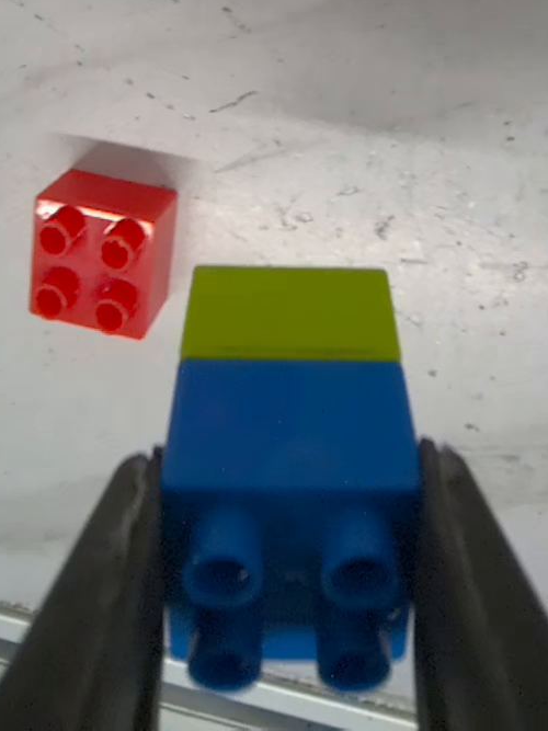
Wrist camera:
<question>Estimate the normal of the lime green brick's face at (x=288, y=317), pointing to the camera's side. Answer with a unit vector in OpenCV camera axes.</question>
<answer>x=-0.01, y=-0.71, z=-0.71</answer>
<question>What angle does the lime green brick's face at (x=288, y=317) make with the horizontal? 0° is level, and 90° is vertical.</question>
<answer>77 deg</answer>
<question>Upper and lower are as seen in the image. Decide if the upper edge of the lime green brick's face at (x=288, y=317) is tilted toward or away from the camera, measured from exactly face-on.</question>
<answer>Away</answer>
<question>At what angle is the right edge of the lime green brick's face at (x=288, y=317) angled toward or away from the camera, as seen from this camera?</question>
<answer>0 deg</answer>
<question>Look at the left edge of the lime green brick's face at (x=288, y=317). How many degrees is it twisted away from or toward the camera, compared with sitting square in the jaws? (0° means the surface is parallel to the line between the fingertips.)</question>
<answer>0 deg</answer>
